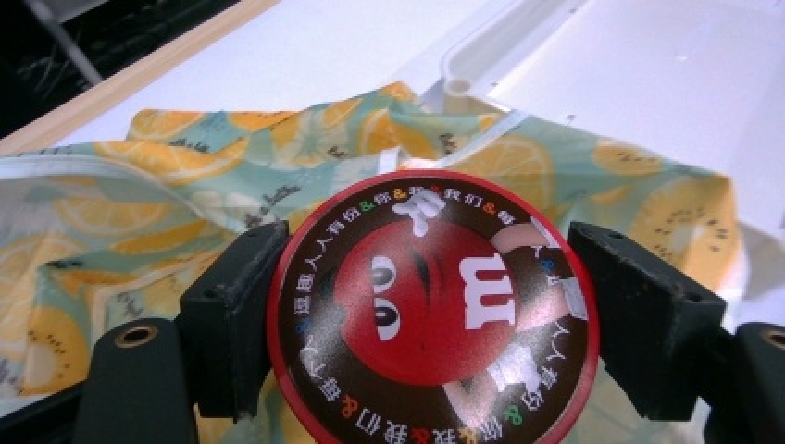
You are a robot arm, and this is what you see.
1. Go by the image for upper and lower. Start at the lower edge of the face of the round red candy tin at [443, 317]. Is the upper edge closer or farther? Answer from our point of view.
farther
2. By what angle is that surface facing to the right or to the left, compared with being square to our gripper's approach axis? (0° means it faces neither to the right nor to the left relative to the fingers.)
1 deg to the right
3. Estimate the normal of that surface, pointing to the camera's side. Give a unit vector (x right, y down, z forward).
[0.01, -0.40, -0.92]
